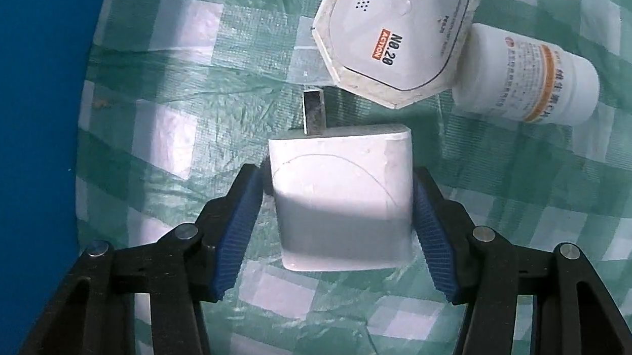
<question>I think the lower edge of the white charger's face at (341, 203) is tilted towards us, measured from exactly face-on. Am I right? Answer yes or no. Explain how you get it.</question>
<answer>Normal (right, down, forward): x=-0.12, y=0.27, z=-0.95
Result: No</answer>
